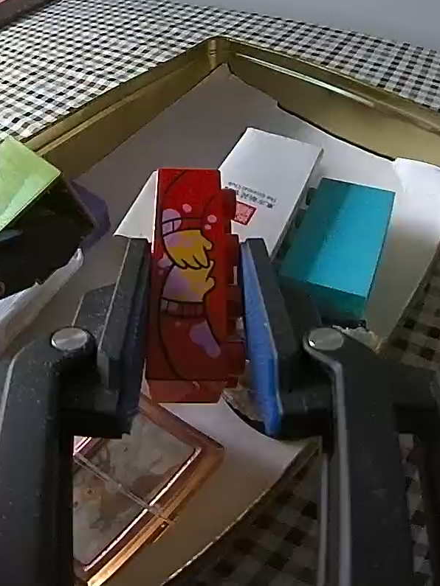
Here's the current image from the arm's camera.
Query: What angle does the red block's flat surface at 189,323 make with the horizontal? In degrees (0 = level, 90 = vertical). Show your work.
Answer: Normal (right, down, forward): (0.10, -0.09, -0.99)
Up: (-0.03, -0.55, -0.84)
Result: 29°
